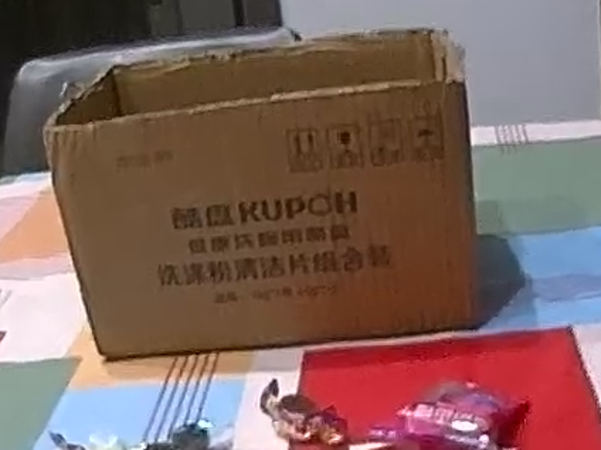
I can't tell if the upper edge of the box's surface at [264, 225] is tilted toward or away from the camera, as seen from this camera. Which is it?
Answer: toward
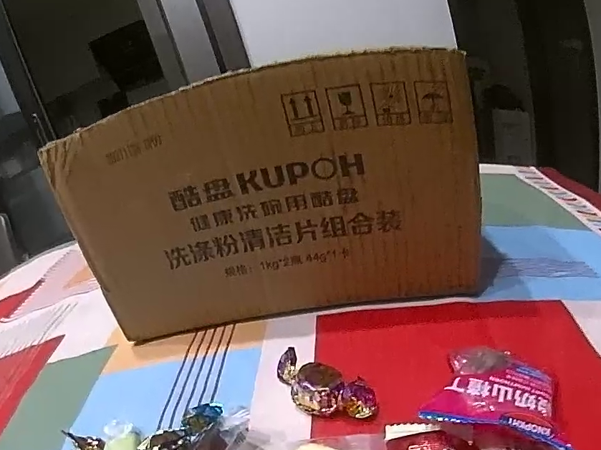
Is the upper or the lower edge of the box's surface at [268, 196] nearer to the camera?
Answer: upper
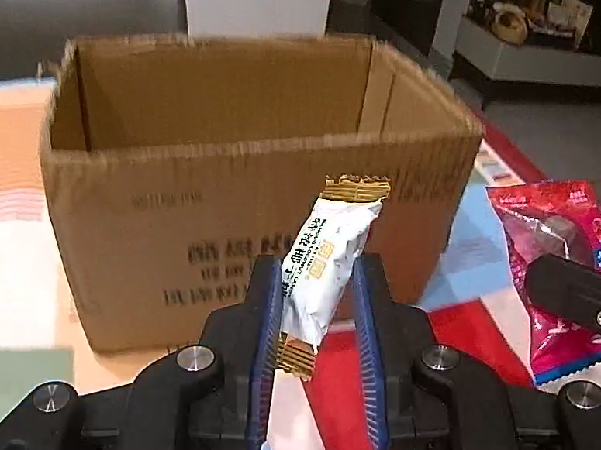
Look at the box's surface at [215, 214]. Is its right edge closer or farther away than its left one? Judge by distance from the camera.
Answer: farther away
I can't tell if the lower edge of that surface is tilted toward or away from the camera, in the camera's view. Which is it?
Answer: away
